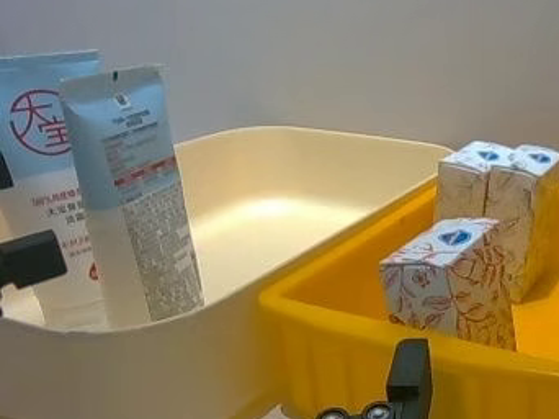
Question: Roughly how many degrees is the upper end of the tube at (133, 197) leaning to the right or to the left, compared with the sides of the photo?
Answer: Left by 10 degrees.

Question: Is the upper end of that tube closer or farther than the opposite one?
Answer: Closer.

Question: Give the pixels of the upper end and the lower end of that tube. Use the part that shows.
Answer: (110, 67) and (155, 321)

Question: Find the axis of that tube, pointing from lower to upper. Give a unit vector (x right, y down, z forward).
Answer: [-0.10, -0.97, -0.21]

